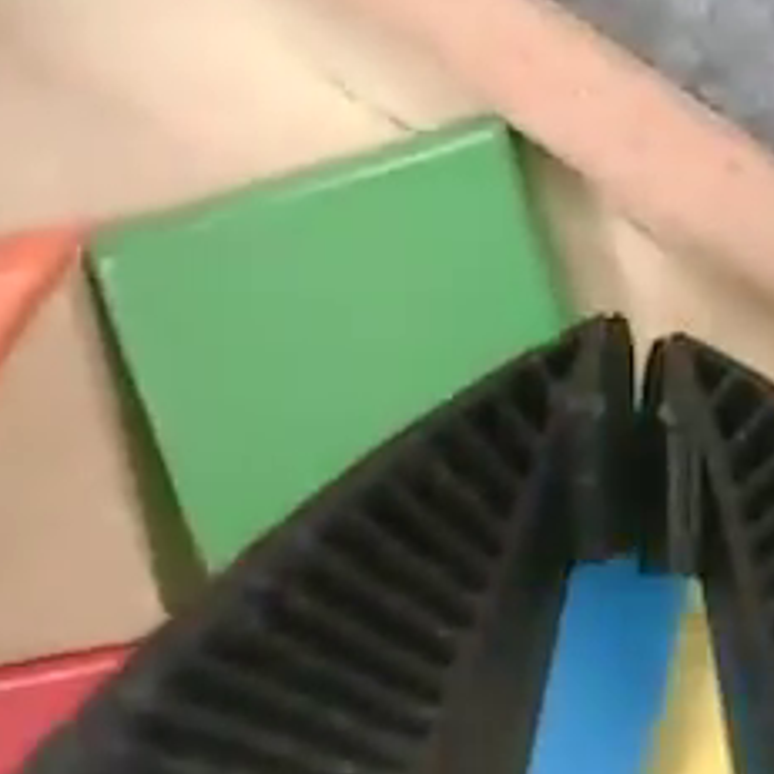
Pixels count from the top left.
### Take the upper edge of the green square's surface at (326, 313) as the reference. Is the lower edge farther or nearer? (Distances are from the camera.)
farther

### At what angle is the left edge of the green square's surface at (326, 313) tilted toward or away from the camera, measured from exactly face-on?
13° away

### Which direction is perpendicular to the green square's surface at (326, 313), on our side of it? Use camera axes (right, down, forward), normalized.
(-0.18, 0.27, -0.94)

